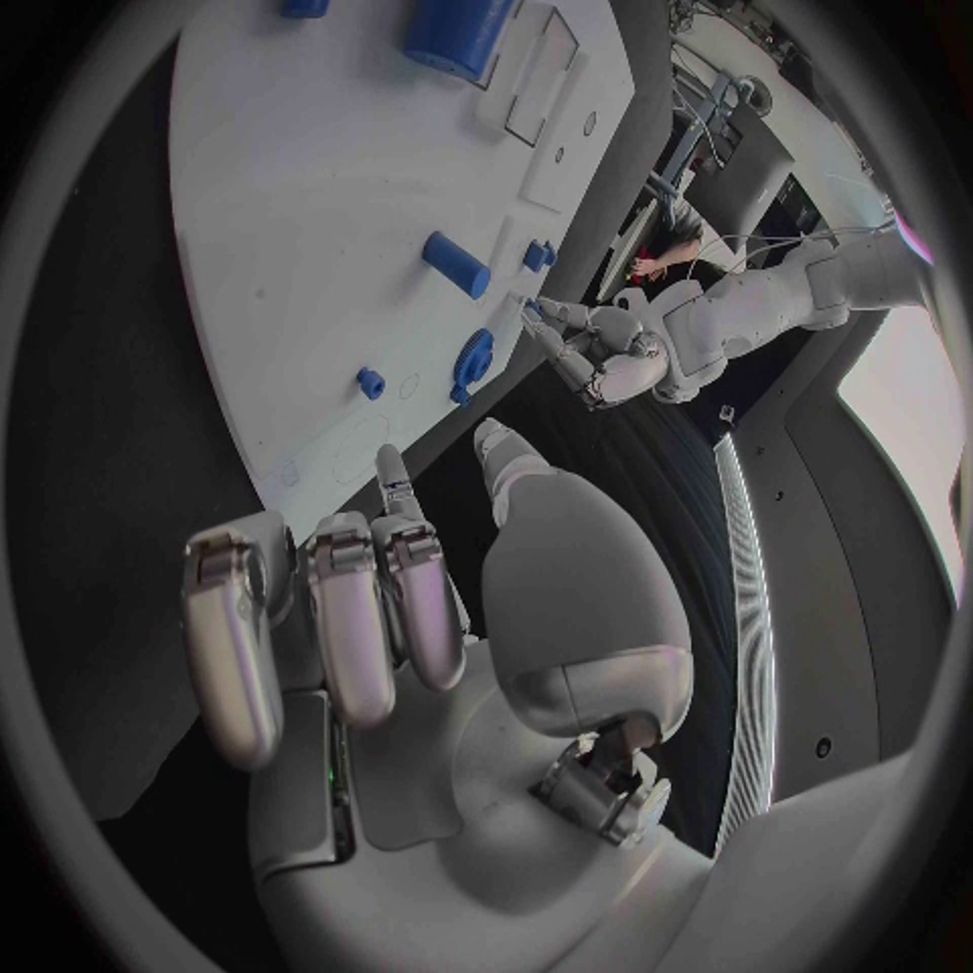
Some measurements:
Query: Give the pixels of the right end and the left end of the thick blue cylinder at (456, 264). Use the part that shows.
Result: (486, 288) and (426, 242)
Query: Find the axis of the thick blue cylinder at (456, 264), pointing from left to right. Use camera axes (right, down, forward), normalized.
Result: (0.74, 0.67, -0.06)
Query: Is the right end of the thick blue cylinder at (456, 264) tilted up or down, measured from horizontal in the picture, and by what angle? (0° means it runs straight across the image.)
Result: down by 38°
